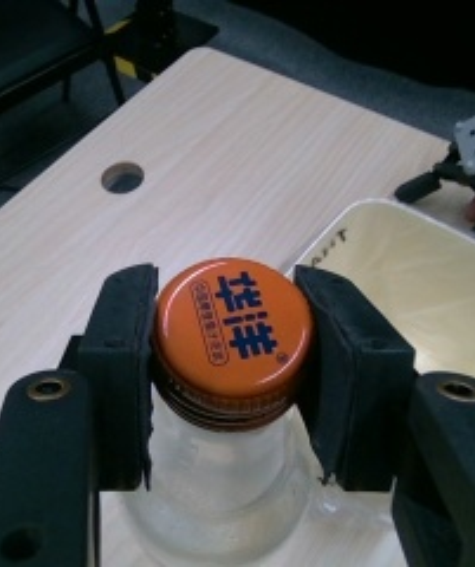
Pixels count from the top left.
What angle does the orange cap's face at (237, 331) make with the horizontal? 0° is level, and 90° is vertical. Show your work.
Normal (right, down, forward): x=0.08, y=-0.57, z=-0.82
Up: x=0.01, y=-0.54, z=-0.84
Result: 5 deg
